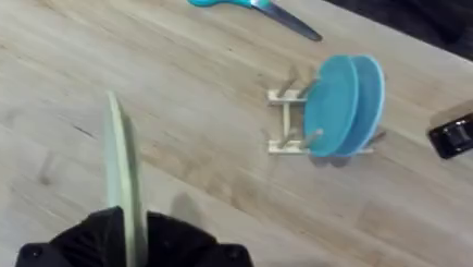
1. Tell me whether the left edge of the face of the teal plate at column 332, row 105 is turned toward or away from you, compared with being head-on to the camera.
away
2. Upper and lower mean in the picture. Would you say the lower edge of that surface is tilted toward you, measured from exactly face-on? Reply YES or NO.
YES
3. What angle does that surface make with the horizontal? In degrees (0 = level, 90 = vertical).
84 deg
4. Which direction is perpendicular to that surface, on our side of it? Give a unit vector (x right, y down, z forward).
(-0.96, -0.11, -0.27)
